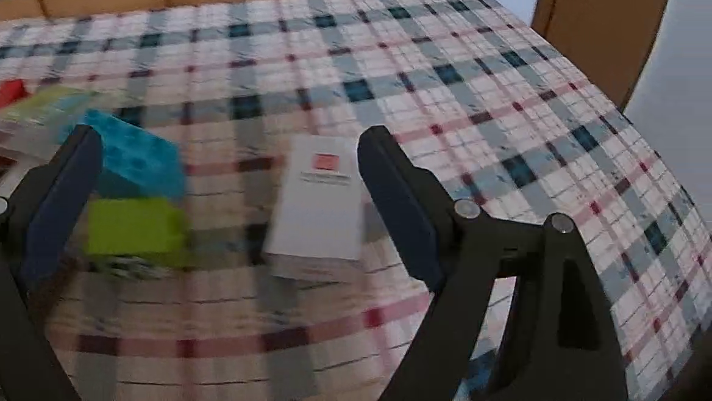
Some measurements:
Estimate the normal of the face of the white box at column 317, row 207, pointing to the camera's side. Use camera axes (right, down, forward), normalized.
x=0.15, y=-0.56, z=-0.82

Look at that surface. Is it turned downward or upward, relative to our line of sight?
Up

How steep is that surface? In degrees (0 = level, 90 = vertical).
0 degrees

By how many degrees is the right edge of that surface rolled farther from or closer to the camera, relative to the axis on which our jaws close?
5 degrees closer

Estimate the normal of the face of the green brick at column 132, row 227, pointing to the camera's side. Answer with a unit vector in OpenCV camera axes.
x=0.16, y=-0.55, z=-0.82

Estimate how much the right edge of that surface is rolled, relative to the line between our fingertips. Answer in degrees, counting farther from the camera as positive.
-5

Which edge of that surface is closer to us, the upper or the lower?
Lower

